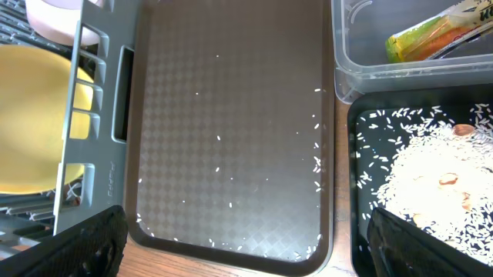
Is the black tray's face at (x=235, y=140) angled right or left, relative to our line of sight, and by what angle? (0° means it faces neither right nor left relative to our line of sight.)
23 degrees left
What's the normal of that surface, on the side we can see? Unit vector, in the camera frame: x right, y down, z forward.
(-0.35, -0.09, -0.93)
